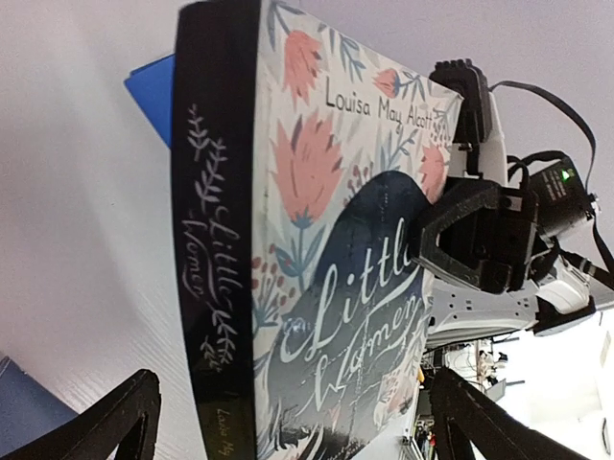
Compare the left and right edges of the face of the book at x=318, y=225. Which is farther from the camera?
The right edge.
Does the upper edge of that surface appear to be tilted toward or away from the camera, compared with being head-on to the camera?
Toward the camera.
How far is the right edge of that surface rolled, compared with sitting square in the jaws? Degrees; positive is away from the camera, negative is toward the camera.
48
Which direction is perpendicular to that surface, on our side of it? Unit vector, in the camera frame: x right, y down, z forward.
x=0.76, y=0.19, z=-0.62
